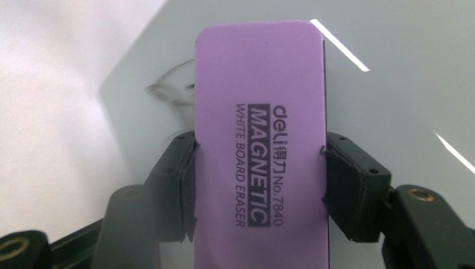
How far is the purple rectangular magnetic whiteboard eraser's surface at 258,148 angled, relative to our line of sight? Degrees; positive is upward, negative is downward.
1
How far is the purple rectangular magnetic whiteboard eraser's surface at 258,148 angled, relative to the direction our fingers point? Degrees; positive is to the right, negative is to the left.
-7
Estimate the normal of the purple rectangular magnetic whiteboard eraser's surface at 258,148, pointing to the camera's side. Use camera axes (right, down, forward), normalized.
[-0.10, -0.08, -0.99]
